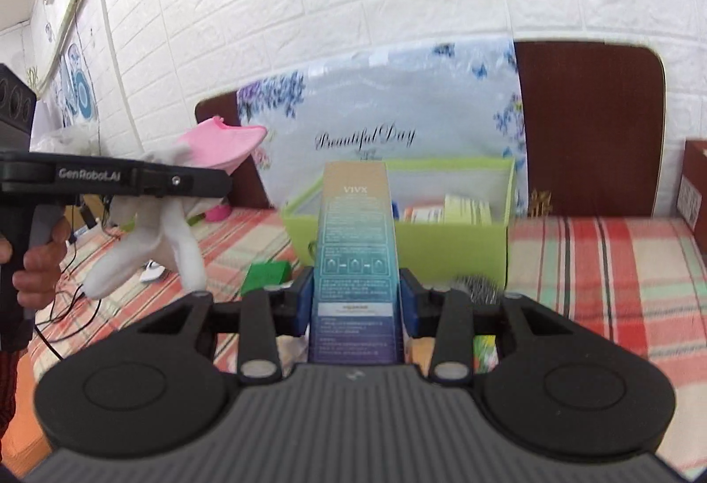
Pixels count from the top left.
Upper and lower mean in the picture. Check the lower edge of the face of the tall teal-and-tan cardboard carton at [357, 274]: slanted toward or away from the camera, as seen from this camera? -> Toward.
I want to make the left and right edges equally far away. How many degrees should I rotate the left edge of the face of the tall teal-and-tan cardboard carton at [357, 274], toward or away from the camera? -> Turn it toward the camera by 1 degree.
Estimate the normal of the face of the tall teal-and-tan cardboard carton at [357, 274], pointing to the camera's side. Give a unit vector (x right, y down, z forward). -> (-0.02, -0.62, -0.78)
